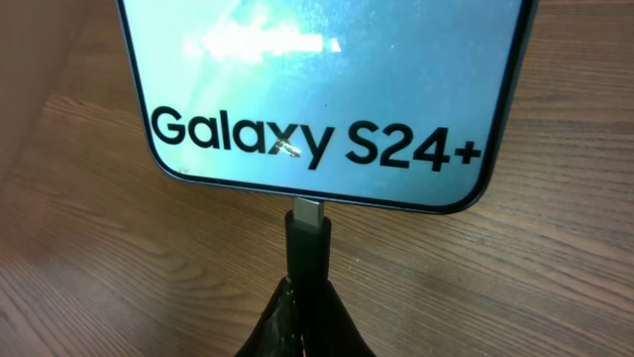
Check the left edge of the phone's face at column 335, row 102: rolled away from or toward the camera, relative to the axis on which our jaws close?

away from the camera

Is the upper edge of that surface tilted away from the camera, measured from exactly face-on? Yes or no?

no

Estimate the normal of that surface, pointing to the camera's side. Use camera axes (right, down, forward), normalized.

[-0.18, 0.38, -0.91]

